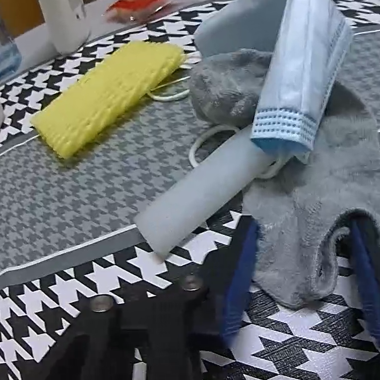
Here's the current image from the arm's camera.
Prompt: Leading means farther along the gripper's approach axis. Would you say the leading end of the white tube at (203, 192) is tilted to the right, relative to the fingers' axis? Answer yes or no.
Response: Yes

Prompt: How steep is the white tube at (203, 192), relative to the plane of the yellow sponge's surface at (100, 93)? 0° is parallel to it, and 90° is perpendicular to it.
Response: 7 degrees

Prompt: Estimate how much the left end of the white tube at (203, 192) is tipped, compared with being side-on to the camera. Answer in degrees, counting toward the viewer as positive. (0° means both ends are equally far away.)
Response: 4

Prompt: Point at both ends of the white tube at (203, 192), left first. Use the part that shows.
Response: (145, 243) and (262, 142)

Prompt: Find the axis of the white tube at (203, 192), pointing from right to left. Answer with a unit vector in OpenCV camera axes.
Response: (-0.76, 0.64, -0.05)

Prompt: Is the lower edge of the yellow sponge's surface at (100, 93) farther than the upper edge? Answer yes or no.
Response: No

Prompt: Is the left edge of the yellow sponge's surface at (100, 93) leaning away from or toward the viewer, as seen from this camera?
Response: Away from the viewer

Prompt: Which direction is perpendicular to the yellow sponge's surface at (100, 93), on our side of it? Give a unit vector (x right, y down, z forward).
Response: (-0.23, -0.53, -0.81)

